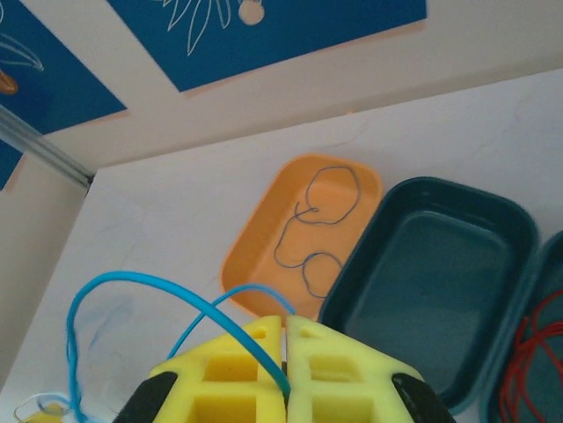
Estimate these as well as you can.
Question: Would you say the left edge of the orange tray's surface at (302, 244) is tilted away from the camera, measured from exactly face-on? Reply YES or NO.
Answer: YES

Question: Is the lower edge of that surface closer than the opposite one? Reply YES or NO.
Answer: YES

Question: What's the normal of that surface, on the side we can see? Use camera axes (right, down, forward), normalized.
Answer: x=-0.38, y=-0.48, z=-0.79

